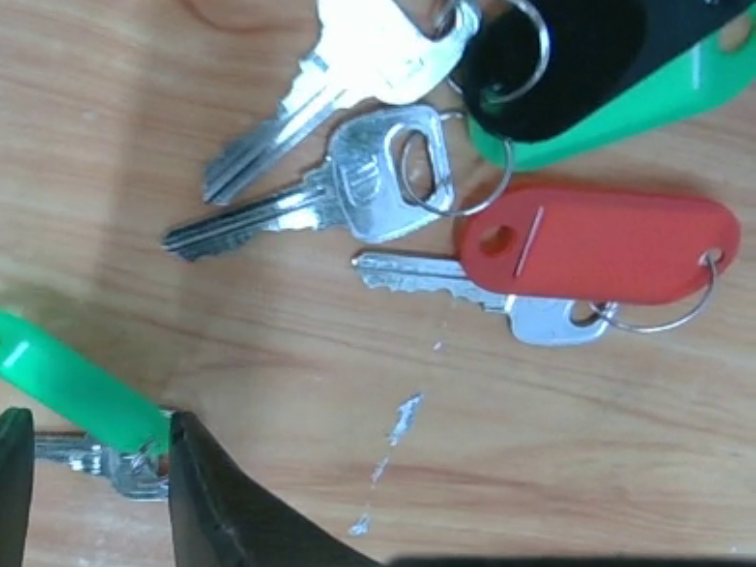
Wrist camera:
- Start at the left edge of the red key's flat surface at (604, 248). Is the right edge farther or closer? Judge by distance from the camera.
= Farther
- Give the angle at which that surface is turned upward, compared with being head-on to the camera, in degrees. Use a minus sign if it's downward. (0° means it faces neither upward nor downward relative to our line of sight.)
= -30
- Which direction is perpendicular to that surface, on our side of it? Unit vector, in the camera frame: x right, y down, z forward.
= x=0.20, y=0.49, z=-0.85
